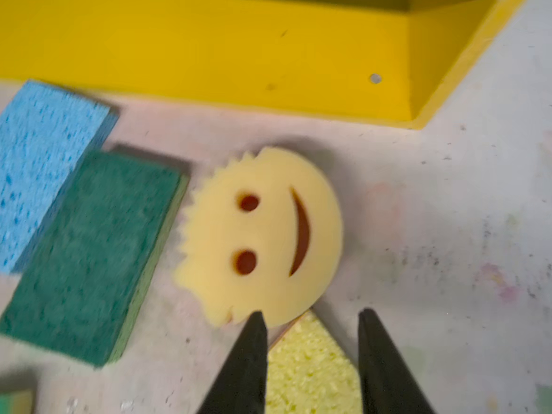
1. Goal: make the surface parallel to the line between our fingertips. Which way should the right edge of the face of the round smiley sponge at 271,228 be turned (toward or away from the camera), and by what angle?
turn it 2° toward the camera
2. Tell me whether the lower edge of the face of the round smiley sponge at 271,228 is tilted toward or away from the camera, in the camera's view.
toward the camera
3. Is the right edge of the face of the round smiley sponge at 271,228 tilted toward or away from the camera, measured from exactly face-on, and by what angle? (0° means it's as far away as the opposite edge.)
4° toward the camera
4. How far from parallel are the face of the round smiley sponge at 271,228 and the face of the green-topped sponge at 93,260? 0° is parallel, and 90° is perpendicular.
1°
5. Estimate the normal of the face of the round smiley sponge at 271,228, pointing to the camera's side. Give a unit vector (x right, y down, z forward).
[-0.06, -0.23, -0.97]
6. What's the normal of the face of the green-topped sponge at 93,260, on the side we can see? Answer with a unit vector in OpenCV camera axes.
[-0.05, -0.24, -0.97]
